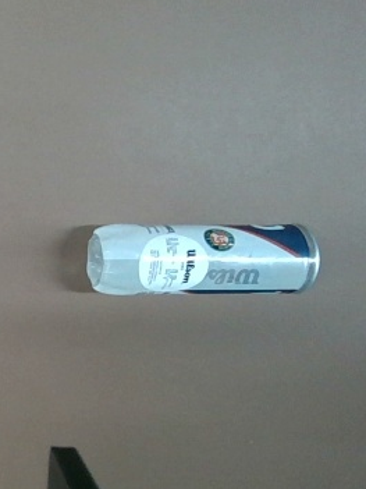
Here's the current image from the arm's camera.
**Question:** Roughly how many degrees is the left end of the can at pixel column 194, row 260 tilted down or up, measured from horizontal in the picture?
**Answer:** down by 1 deg

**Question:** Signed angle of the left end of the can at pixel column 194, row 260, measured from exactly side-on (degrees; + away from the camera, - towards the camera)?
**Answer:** -27

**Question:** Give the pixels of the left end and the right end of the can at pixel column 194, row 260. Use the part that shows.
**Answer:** column 88, row 262 and column 319, row 258

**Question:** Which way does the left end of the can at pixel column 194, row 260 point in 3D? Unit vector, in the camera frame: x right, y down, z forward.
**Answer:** x=-0.91, y=0.01, z=-0.42

